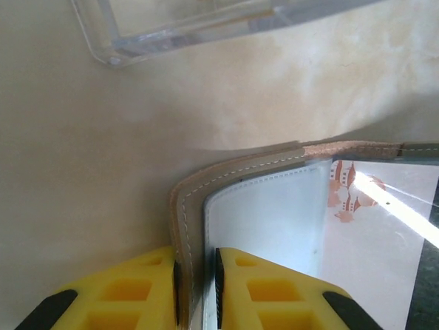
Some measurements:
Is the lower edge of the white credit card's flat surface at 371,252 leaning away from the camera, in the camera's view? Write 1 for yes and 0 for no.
1

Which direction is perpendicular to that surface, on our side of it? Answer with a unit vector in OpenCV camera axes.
(-0.15, 0.27, -0.95)

